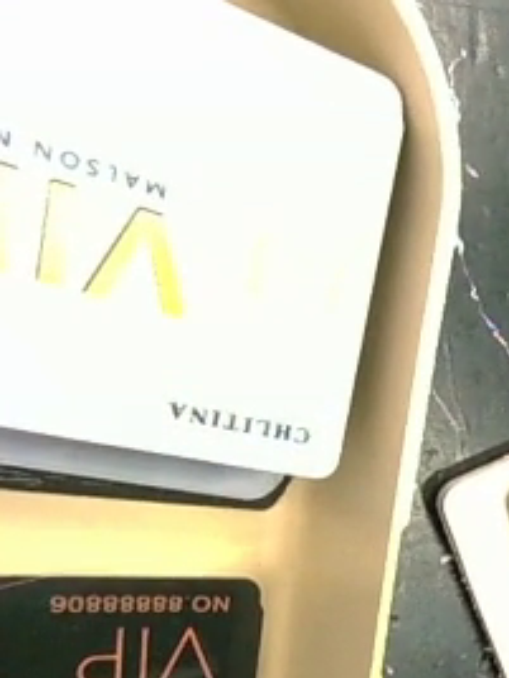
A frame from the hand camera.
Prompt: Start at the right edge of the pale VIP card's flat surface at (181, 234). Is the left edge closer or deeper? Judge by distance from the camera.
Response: Closer

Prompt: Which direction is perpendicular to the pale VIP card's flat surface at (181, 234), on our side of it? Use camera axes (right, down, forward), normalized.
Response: [0.28, 0.05, -0.96]

